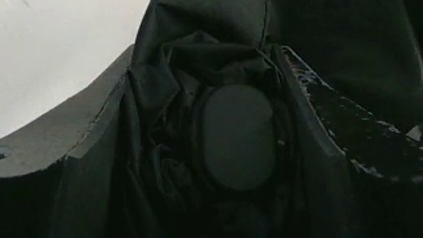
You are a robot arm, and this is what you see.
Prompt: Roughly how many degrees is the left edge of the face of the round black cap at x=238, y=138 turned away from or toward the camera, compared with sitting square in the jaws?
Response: 7 degrees toward the camera

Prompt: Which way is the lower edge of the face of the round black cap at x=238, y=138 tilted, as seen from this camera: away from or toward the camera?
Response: Toward the camera

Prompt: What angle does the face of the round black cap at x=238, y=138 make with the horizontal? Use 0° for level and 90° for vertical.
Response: 45 degrees

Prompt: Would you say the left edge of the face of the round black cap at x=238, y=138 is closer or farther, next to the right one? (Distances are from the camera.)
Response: Closer

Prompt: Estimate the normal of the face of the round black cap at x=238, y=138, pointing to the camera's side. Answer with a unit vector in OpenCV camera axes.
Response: x=0.11, y=-0.31, z=-0.94

